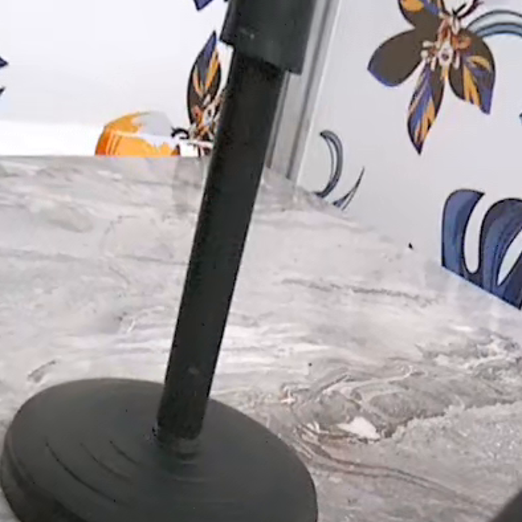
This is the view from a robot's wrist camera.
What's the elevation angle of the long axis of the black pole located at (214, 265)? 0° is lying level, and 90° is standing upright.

86°

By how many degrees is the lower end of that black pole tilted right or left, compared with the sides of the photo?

Left by 13°

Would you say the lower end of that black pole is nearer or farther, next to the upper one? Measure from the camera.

Farther

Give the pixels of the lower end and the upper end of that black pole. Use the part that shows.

(173, 444) and (261, 59)

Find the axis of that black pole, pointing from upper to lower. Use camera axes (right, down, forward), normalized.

(-0.29, 0.93, 0.21)

